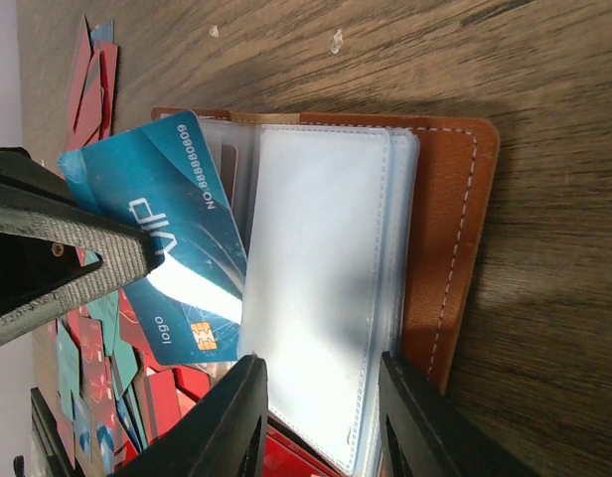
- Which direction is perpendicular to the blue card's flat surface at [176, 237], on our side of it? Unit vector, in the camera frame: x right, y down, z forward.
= [-0.18, 0.31, -0.93]
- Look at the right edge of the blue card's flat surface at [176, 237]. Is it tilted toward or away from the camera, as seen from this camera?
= Toward
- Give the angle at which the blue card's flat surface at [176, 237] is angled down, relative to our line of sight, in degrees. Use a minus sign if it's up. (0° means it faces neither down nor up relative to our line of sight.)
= 21
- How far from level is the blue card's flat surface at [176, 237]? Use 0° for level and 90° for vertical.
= 40 degrees
